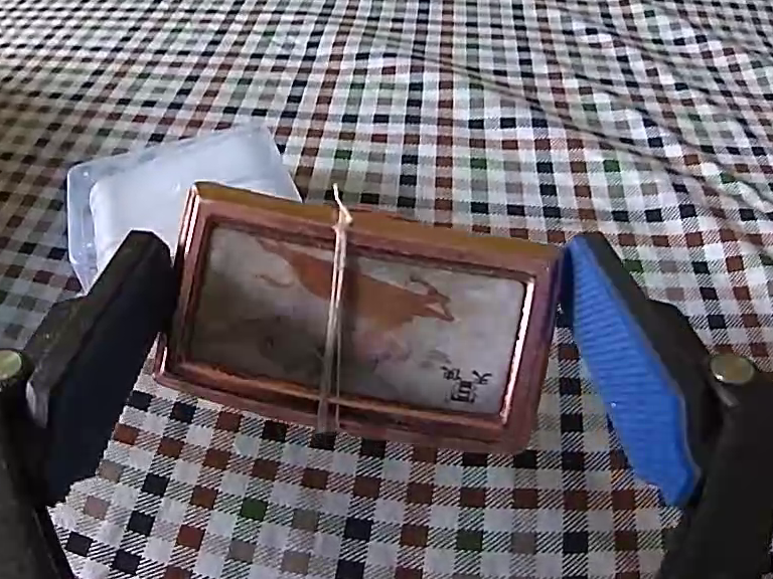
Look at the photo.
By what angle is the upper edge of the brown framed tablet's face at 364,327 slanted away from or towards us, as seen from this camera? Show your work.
Normal (right, down, forward): (0.02, 0.03, -1.00)
Result: 5 degrees towards.
